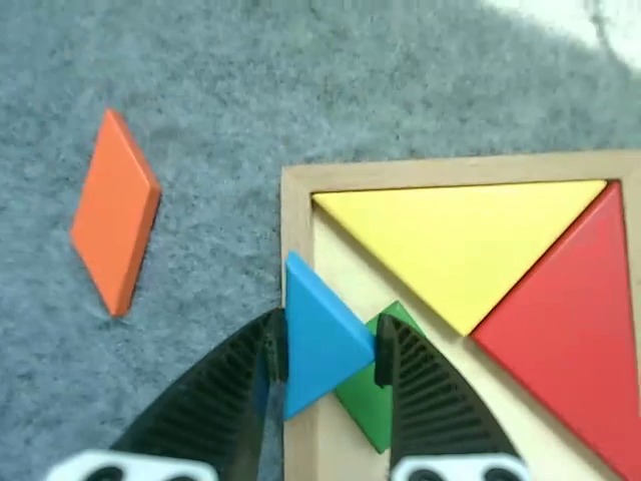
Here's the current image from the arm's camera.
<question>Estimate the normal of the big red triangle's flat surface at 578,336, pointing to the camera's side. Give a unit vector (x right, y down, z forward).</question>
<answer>x=-0.10, y=-0.09, z=-0.99</answer>
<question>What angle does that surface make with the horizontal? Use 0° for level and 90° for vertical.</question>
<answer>1 degree</answer>
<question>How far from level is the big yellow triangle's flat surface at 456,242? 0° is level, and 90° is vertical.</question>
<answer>2 degrees</answer>
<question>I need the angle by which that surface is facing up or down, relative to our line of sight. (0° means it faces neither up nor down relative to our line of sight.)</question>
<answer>up by 7 degrees</answer>
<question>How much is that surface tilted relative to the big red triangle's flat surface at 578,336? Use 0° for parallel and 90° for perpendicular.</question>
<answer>2 degrees</answer>
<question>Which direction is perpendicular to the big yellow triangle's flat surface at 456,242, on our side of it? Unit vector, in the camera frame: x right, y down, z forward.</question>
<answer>x=-0.12, y=-0.12, z=-0.99</answer>
